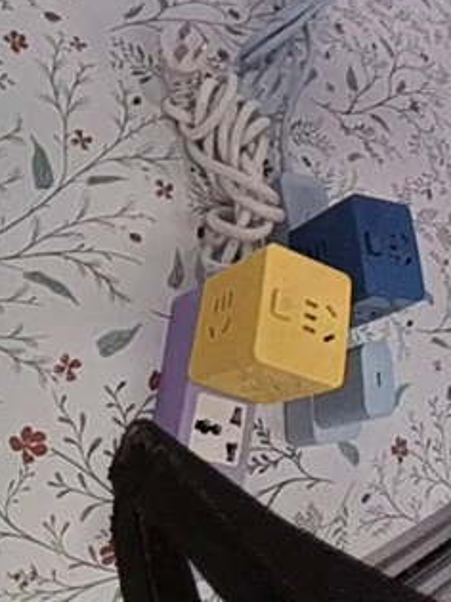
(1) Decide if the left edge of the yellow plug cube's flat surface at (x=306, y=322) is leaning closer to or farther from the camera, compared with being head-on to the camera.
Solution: Closer to the camera
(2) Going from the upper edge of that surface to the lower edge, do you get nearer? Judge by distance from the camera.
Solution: Yes
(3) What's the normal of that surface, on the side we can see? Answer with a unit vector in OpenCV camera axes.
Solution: [0.56, -0.24, -0.79]
